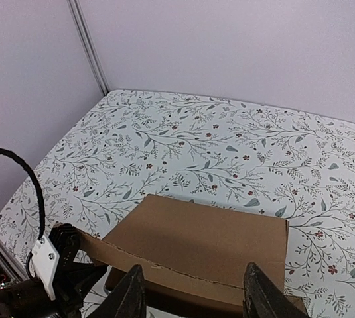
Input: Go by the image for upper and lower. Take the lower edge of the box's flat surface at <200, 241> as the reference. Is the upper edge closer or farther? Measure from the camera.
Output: farther
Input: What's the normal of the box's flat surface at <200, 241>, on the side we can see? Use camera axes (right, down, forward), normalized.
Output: x=0.03, y=-0.96, z=-0.28
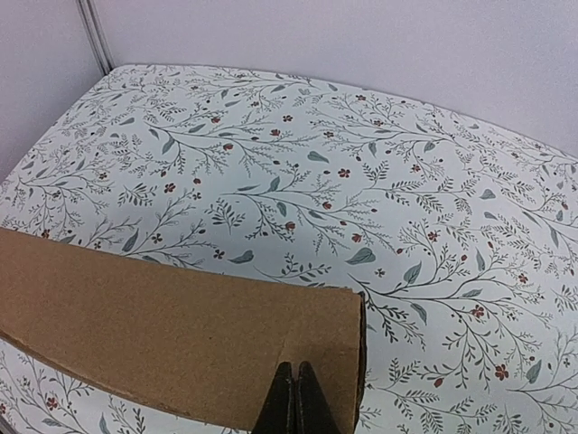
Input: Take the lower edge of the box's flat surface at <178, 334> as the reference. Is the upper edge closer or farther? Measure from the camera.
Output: farther
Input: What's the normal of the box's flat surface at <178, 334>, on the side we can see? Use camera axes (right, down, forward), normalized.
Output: x=0.04, y=-0.73, z=-0.69
